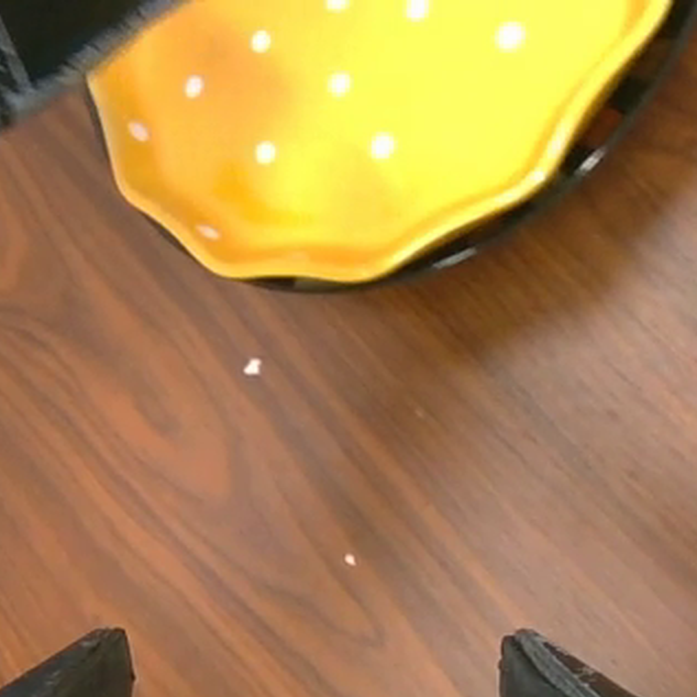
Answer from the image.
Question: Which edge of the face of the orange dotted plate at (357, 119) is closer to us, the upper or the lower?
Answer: lower

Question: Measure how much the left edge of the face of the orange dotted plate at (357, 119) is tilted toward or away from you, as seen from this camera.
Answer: 27° away

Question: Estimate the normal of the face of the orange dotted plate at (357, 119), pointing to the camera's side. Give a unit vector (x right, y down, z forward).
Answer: x=-0.42, y=-0.21, z=-0.88

